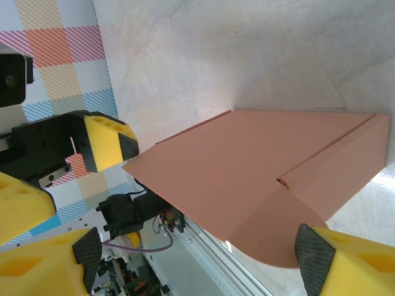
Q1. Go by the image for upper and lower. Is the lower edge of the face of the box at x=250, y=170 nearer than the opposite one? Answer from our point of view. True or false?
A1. true

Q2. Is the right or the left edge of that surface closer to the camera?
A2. the right edge

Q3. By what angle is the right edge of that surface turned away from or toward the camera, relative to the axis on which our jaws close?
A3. 14 degrees toward the camera

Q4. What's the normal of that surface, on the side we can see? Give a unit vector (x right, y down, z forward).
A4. x=-0.26, y=-0.89, z=-0.36

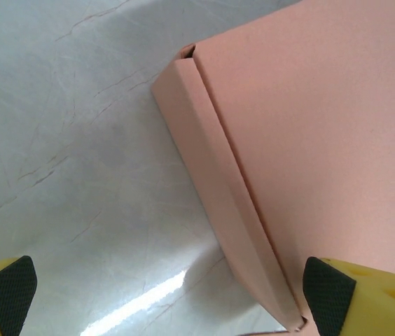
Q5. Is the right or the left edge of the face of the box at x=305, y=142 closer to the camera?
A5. the left edge

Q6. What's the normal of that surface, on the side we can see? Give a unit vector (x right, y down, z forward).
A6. x=0.32, y=0.04, z=-0.95

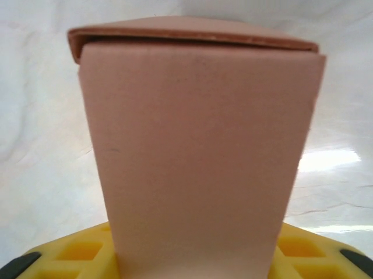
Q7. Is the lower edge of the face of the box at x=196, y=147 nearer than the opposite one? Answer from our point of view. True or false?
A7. false

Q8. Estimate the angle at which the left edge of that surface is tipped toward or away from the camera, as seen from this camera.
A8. 1 degree away from the camera

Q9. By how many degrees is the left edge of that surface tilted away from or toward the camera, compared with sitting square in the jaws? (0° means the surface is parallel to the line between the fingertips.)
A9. 3 degrees away from the camera

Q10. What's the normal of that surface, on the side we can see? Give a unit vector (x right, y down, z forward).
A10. x=-0.05, y=0.37, z=-0.93

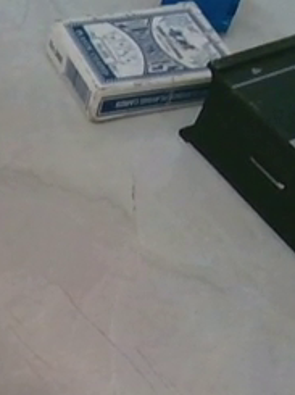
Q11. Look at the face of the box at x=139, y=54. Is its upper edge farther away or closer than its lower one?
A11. farther away

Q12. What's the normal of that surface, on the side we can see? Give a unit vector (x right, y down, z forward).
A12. x=0.27, y=-0.70, z=-0.66

